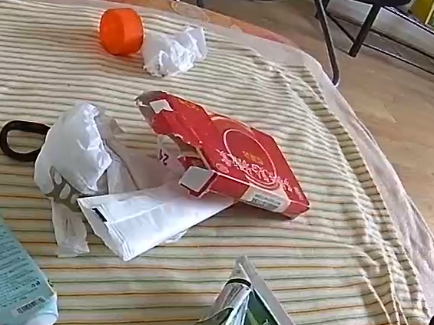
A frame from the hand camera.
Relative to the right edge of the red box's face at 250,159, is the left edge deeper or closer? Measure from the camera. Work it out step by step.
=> Normal (right, down, forward): [0.70, -0.61, -0.37]
Result: closer
